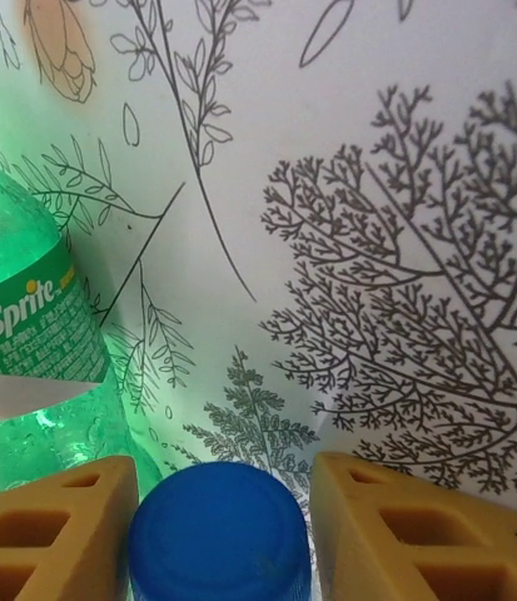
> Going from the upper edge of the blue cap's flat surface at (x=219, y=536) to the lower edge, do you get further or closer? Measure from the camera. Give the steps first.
Normal (right, down, forward): x=0.00, y=-0.83, z=-0.55
Result: Closer
